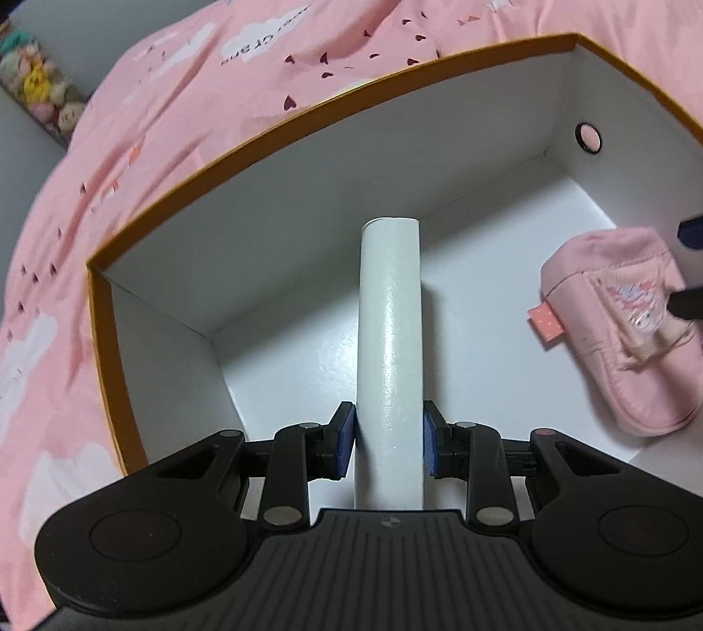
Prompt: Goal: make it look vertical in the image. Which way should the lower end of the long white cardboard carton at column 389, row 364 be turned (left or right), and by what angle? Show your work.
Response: Ends: lower column 389, row 510; upper column 388, row 217
Result: 0 degrees

